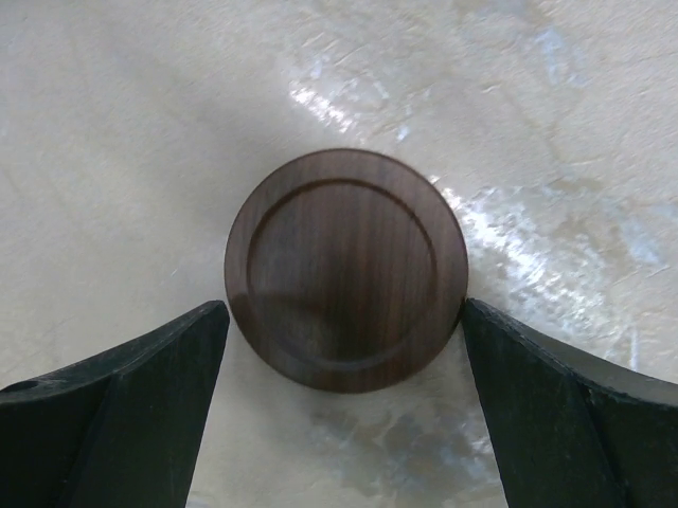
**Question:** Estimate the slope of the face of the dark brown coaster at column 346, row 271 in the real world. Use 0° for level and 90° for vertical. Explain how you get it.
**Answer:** Normal (right, down, forward): (-0.12, 0.04, -0.99)
Up: (-0.16, 0.04, -0.99)
Result: 2 degrees.

